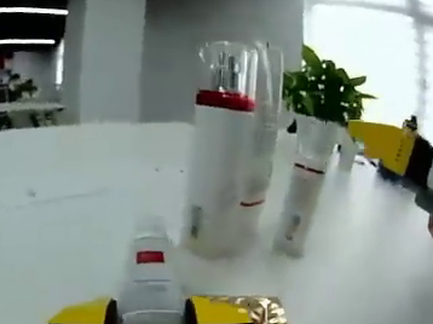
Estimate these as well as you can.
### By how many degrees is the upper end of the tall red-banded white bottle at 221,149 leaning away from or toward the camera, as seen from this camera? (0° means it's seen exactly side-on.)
toward by 7 degrees

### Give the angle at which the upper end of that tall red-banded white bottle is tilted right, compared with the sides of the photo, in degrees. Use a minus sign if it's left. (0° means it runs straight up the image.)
8

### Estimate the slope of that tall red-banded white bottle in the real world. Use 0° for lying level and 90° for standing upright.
84 degrees

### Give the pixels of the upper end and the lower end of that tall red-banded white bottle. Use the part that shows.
233,42 and 201,256

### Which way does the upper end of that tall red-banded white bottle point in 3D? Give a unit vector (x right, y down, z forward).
x=0.16, y=-0.98, z=-0.15

